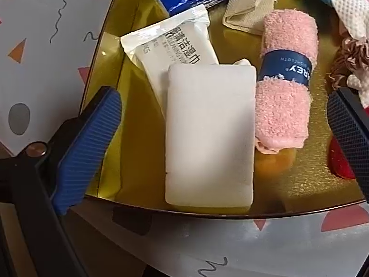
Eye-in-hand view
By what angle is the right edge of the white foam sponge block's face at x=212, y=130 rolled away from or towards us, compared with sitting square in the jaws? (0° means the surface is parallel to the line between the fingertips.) 4 degrees away
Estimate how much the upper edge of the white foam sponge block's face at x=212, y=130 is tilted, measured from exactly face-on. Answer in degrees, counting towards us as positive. 3
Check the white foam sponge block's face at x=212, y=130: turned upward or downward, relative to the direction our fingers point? Up
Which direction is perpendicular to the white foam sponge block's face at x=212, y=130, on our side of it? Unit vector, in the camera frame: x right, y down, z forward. x=-0.04, y=0.08, z=-1.00
